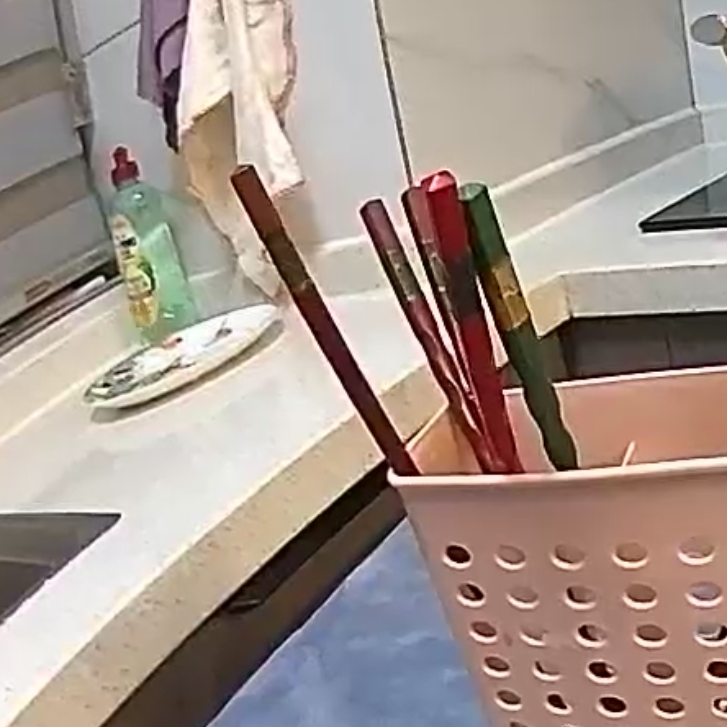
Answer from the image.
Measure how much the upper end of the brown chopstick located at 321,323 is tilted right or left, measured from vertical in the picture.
Left by 29°.
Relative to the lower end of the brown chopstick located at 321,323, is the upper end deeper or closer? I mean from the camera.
Closer.
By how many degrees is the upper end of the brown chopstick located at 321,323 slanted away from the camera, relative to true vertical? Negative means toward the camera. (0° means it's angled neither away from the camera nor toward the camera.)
2
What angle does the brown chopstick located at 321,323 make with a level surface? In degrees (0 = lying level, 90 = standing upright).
78°.
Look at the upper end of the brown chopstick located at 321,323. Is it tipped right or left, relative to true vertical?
Left.
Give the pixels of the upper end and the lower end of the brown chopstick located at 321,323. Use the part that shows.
239,167 and 410,478
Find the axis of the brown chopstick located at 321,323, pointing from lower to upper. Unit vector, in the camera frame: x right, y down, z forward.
[-0.50, -0.83, -0.23]
